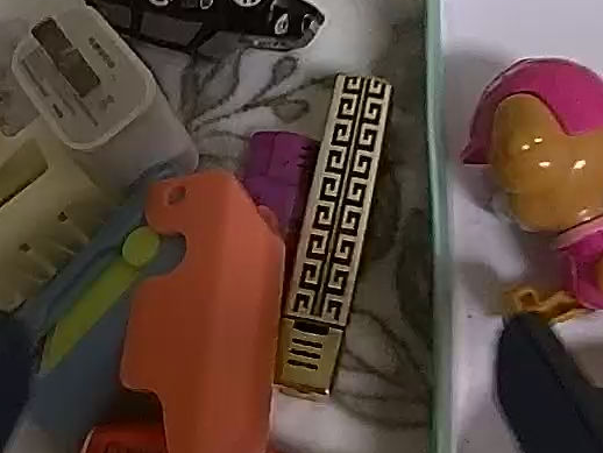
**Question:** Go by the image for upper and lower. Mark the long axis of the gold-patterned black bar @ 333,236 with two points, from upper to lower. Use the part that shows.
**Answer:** 364,74 and 298,396

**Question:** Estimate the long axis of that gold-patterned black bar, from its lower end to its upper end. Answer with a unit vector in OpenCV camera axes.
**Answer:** x=0.20, y=-0.94, z=0.28

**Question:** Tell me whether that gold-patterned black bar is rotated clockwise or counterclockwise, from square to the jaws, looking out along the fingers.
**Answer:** clockwise

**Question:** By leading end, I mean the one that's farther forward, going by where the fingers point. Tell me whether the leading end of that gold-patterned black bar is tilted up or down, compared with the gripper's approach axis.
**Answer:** up

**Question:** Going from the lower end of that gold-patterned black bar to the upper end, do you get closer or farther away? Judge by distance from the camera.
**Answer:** farther away

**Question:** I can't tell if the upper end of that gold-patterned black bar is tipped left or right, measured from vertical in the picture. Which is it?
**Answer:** right

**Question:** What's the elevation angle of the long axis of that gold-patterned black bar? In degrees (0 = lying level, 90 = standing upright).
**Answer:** 1°

